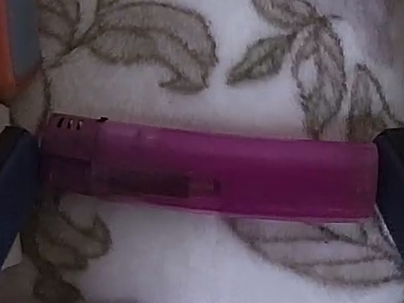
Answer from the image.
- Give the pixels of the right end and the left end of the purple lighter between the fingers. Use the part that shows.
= 377,187 and 38,146
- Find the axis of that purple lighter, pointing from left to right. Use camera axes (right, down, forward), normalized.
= (0.99, 0.12, -0.11)
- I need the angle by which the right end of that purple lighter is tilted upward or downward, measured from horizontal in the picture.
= downward by 7 deg
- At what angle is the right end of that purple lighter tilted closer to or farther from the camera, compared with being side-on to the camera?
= closer to the camera by 6 deg
